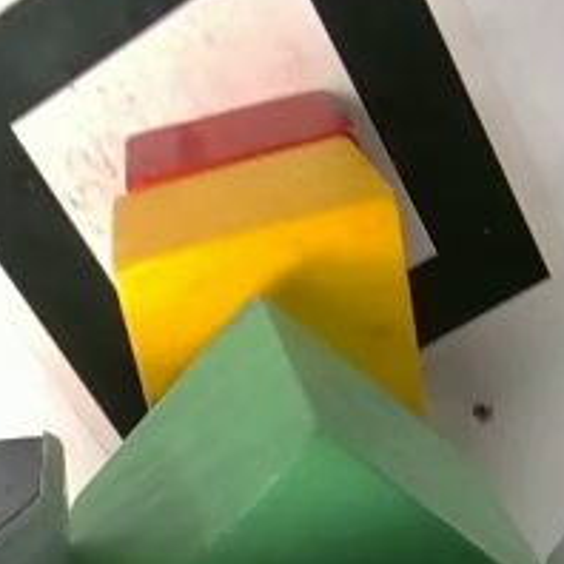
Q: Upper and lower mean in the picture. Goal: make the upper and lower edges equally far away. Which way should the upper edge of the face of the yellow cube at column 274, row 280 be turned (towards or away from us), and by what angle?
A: turn it away from us by 18°
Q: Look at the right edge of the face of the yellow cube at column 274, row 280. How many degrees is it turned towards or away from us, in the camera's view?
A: away by 4°
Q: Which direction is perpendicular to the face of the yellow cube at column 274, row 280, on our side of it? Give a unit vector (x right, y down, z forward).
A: [0.08, 0.31, -0.95]
